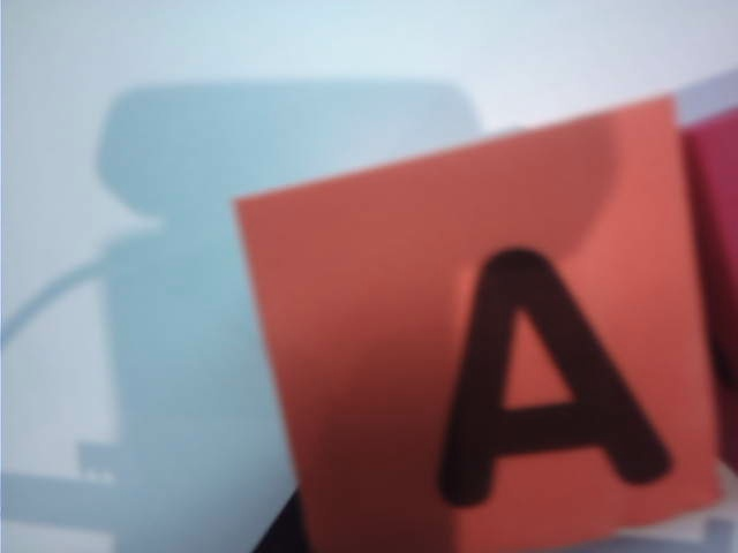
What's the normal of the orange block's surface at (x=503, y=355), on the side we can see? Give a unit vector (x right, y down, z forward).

(-0.09, 0.17, -0.98)

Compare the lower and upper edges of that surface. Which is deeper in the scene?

The lower edge

